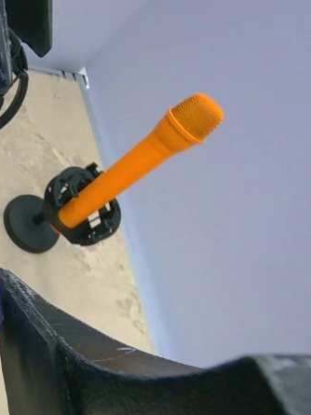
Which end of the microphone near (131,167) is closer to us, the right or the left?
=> right
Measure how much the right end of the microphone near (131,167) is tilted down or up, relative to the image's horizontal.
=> up by 38°
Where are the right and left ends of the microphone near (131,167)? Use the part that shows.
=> (215,102) and (61,221)
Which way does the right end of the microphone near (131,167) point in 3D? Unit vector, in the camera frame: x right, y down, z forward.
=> x=0.75, y=-0.54, z=-0.38
